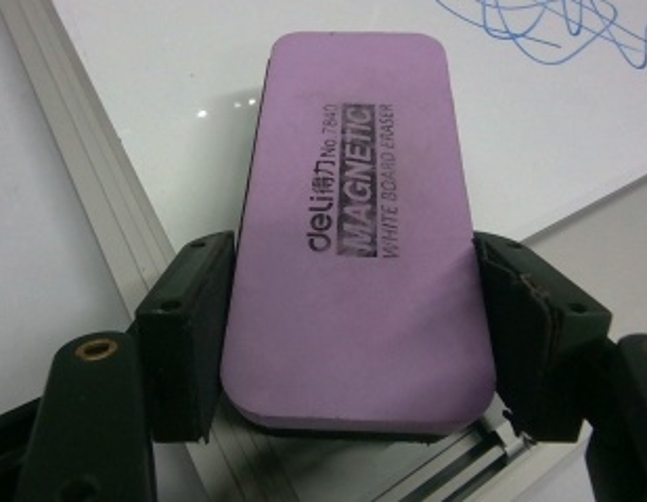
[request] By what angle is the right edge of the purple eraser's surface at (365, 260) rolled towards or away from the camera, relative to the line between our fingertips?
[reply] 1° away.
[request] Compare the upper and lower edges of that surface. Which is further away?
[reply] Upper.
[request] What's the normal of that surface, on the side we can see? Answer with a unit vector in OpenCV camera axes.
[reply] [0.04, -0.47, -0.88]
